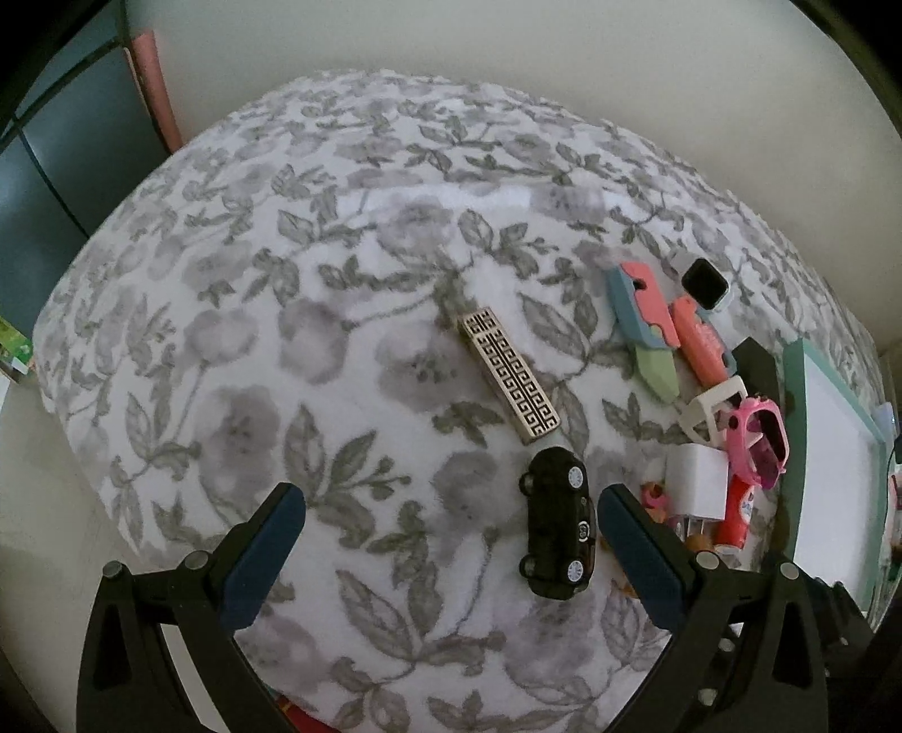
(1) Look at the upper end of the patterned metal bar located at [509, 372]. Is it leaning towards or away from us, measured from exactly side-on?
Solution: Away from us
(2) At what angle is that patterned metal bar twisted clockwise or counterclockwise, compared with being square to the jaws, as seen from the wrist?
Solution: 33° counterclockwise
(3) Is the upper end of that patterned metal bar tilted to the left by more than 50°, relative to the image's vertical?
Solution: No
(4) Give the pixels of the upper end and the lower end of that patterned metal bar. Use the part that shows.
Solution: [470, 310] and [547, 434]
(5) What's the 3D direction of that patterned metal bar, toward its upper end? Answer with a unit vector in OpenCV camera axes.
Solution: x=-0.46, y=-0.81, z=0.37
